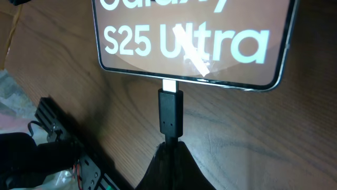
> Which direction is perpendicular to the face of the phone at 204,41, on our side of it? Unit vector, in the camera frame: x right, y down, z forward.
x=-0.43, y=0.29, z=-0.85
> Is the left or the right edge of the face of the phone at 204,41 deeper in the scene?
The left edge
